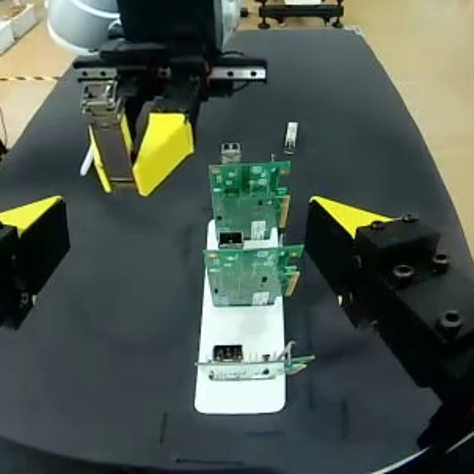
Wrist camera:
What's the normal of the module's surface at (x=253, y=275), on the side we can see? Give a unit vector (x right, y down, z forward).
x=0.02, y=0.86, z=-0.51

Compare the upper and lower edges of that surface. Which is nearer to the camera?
upper

